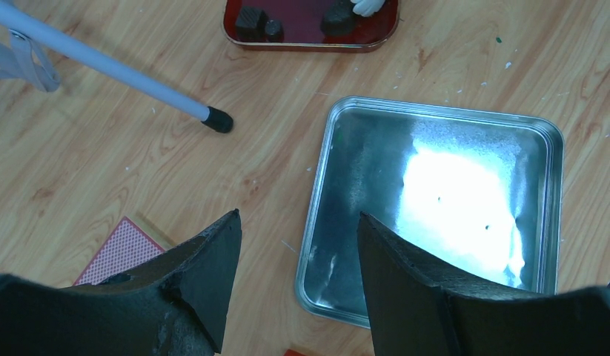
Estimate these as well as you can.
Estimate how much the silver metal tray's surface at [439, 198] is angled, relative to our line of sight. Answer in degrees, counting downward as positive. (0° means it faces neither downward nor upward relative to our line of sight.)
-8

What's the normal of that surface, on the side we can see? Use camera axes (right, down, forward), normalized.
[-0.16, -0.20, -0.97]

